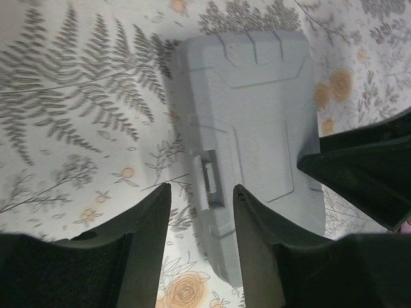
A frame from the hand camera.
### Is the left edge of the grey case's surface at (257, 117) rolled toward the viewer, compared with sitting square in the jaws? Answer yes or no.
yes

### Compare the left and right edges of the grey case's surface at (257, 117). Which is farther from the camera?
the right edge

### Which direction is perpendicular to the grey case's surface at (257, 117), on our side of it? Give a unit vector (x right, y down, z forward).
[0.44, 0.10, -0.89]

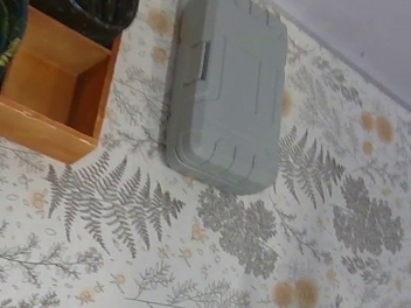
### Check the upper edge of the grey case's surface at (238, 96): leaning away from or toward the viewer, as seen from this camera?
away

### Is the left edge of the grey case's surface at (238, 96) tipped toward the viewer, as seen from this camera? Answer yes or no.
yes

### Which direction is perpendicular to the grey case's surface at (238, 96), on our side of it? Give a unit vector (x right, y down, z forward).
[0.68, -0.29, -0.67]

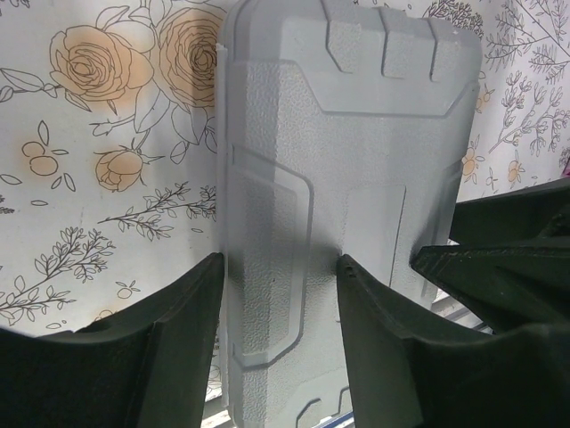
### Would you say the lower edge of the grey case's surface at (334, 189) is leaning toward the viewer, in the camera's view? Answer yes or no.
no

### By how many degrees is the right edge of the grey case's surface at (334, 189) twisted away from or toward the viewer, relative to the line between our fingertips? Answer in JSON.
{"direction": "away", "degrees": 26}

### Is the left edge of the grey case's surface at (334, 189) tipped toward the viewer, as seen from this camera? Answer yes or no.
yes

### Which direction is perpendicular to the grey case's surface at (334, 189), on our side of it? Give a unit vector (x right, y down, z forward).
[0.45, 0.30, -0.84]

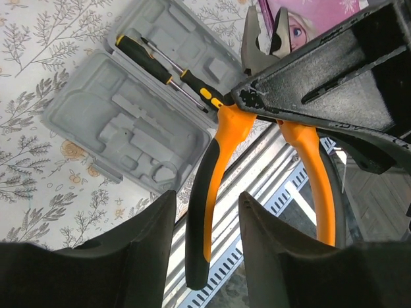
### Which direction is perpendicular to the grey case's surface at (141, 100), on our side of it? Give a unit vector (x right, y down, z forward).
[0.36, 0.00, -0.93]

